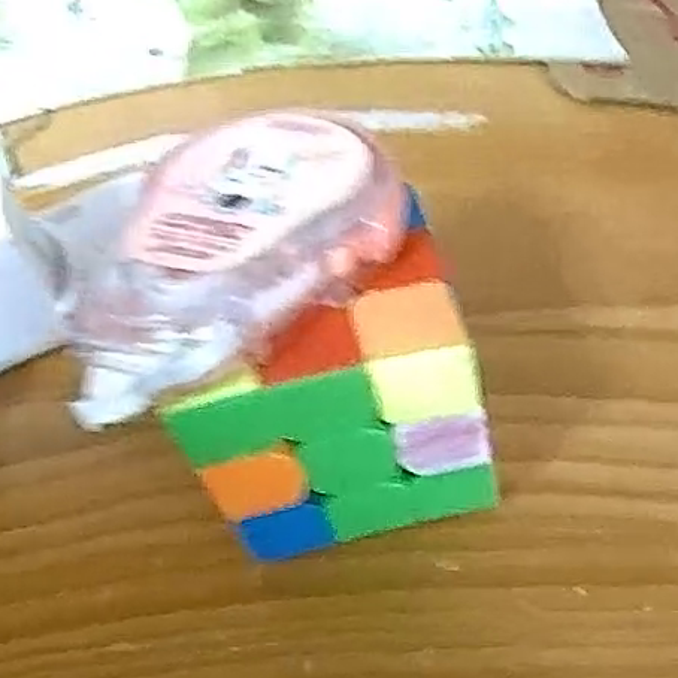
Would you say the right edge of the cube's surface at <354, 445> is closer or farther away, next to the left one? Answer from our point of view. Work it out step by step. Normal (right, down, forward): [0.18, 0.67, -0.72]
Result: farther away
